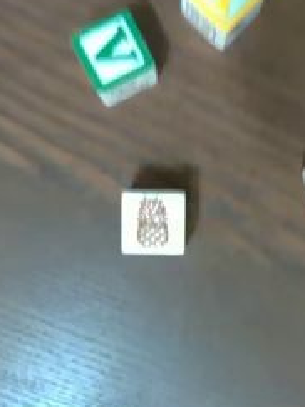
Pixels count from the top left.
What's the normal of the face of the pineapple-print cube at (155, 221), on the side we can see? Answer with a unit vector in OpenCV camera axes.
x=-0.08, y=0.02, z=-1.00
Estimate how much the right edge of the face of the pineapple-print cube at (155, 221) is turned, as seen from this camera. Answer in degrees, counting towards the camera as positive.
5
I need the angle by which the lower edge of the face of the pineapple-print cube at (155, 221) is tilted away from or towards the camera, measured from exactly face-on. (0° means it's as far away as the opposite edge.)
away by 3 degrees
